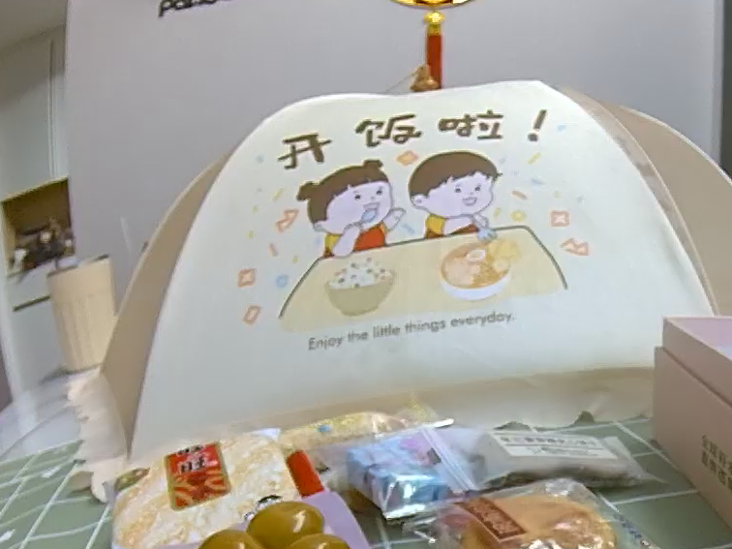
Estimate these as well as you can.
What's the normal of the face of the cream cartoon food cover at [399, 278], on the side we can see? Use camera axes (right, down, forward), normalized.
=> x=-0.17, y=-0.45, z=-0.88
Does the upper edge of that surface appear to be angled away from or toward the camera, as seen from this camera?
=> Away.
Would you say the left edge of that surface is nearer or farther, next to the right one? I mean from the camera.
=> Farther.
